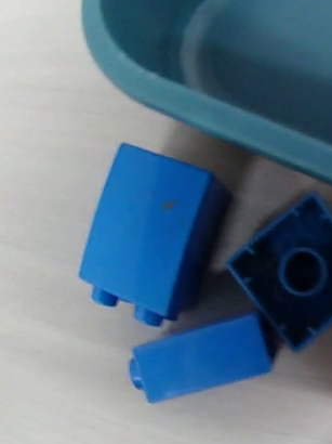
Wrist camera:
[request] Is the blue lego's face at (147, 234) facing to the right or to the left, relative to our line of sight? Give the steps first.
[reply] Normal (right, down, forward): (-0.29, -0.15, -0.95)
Result: to the left
